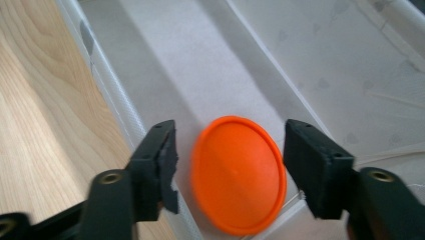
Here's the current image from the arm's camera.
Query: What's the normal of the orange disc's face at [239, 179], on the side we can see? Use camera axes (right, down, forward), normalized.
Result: (0.20, -0.34, -0.92)
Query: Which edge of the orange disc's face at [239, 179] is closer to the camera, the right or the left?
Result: Left.
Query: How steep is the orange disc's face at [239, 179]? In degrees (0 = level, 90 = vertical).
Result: 0 deg.
